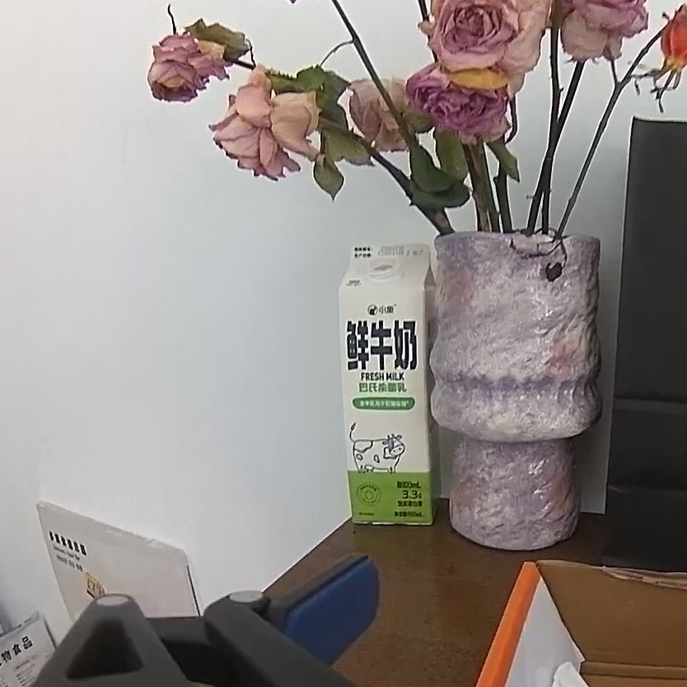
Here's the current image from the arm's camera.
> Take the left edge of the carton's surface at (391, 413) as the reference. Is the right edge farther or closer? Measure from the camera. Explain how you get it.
Normal (right, down, forward): (-0.28, 0.13, -0.95)
Result: Closer
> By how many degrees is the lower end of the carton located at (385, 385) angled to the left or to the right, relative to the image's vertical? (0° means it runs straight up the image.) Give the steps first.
Ends: lower (395, 527); upper (382, 243)
Result: Right by 3 degrees
